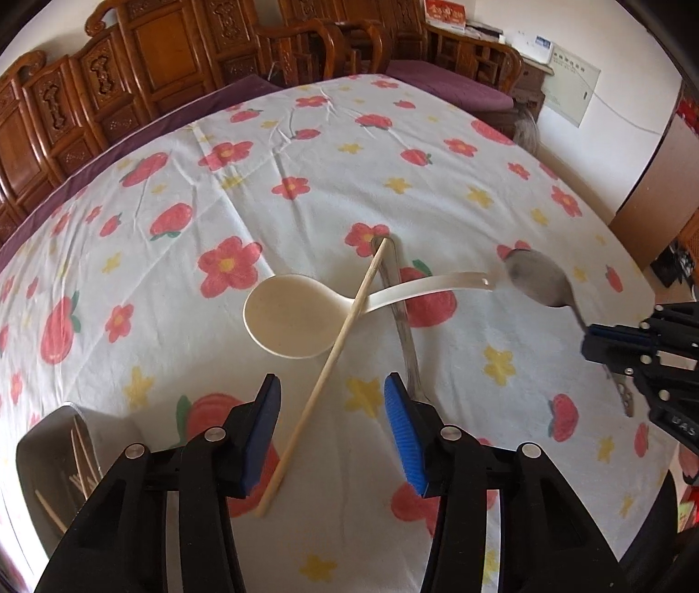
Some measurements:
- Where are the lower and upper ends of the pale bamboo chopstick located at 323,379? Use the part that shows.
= 256,516 and 386,237
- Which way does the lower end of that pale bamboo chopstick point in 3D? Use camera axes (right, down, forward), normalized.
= [-0.38, 0.82, -0.42]
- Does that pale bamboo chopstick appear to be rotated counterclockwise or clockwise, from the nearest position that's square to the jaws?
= clockwise
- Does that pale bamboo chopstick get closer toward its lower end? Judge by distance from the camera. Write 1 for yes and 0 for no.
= 1
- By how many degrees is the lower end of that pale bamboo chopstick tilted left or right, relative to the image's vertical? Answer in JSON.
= {"direction": "left", "degrees": 25}
